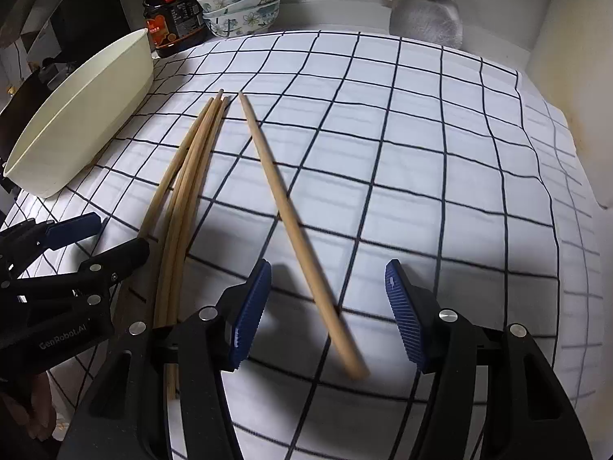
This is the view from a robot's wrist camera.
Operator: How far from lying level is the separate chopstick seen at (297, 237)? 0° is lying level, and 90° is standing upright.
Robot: 0 degrees
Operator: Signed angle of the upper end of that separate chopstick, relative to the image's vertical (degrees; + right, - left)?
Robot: -23
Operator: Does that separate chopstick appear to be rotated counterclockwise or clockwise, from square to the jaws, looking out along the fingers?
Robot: counterclockwise
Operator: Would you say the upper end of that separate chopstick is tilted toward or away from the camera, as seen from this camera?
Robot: away
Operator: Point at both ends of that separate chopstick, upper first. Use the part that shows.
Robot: (242, 90) and (362, 379)
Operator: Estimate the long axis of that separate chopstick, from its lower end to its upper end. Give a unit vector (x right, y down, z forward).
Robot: [-0.36, -0.83, 0.43]
